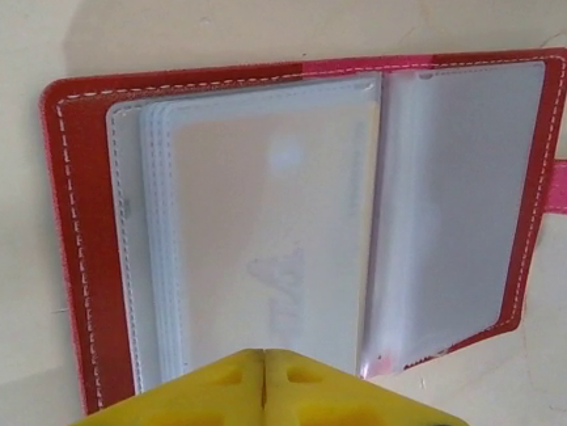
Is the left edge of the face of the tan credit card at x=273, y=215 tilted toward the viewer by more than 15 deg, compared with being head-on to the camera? Yes
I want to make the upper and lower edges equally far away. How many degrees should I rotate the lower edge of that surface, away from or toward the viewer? Turn it 24 deg toward the viewer
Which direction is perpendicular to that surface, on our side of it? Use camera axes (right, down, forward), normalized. x=0.51, y=0.34, z=-0.79
